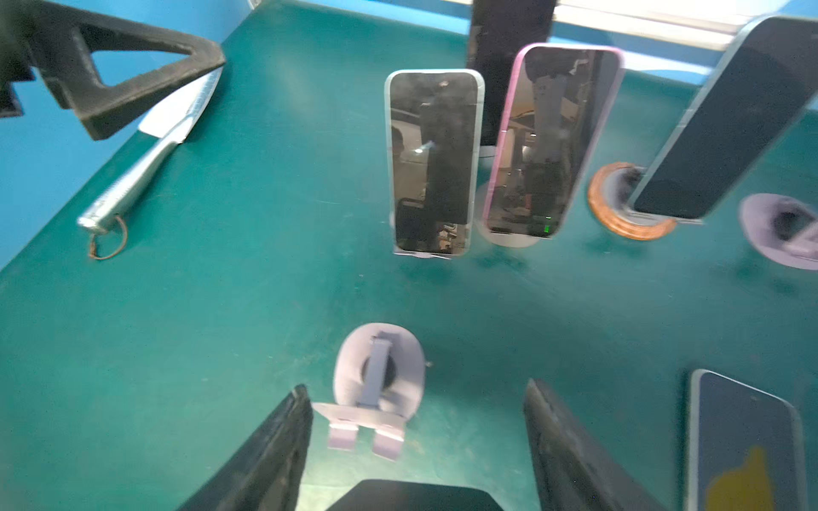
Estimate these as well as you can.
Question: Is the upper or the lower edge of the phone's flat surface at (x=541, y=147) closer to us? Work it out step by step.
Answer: Normal (right, down, forward): [-0.12, 0.62, -0.77]
Result: The upper edge.

